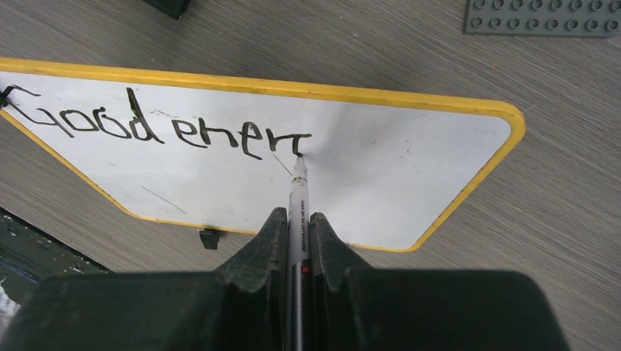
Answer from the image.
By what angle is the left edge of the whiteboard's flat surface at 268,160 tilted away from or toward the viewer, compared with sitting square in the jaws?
Away from the viewer by 8°.
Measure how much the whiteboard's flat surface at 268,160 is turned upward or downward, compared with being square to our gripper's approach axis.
Downward by 10°.
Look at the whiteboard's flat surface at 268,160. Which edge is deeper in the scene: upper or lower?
The lower edge.
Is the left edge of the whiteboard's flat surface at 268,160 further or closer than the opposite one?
Further.
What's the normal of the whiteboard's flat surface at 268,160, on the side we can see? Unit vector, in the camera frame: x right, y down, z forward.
(-0.14, 0.86, -0.50)
